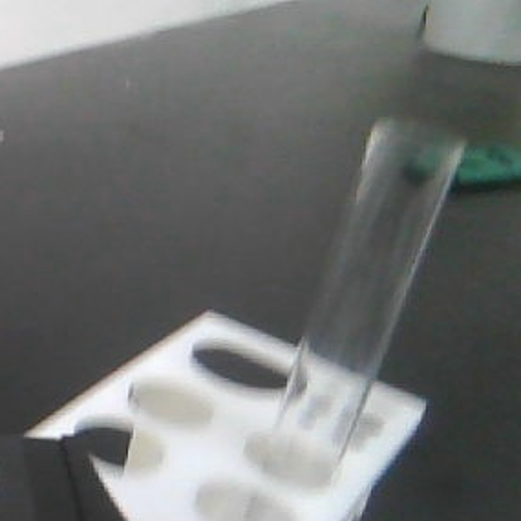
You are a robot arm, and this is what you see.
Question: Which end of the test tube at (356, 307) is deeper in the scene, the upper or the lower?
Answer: Lower.

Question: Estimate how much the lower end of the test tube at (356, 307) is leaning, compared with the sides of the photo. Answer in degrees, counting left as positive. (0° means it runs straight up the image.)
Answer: 19

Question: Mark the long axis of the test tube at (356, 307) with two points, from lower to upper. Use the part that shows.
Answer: (295, 482) and (420, 123)

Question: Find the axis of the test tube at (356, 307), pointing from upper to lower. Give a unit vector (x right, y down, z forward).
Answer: x=-0.23, y=0.89, z=0.40

